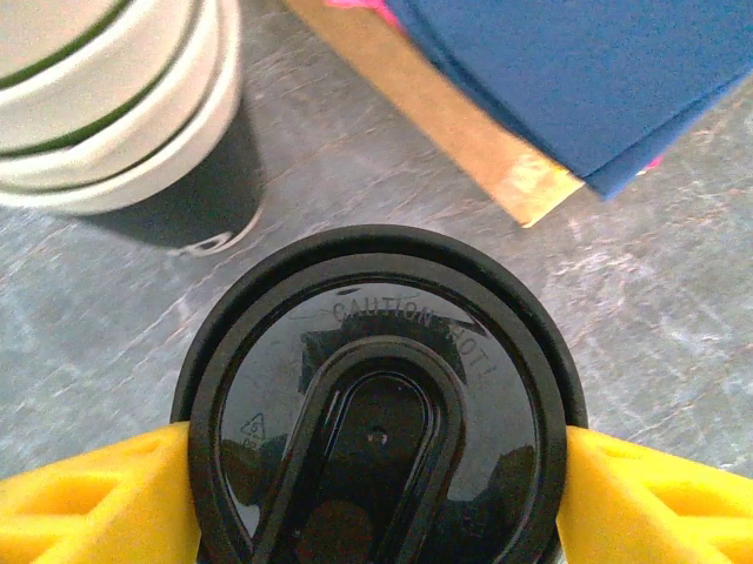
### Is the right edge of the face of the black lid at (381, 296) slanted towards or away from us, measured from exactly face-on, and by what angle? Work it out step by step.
Normal (right, down, forward): x=0.00, y=-0.20, z=-0.98
Result: 0 deg

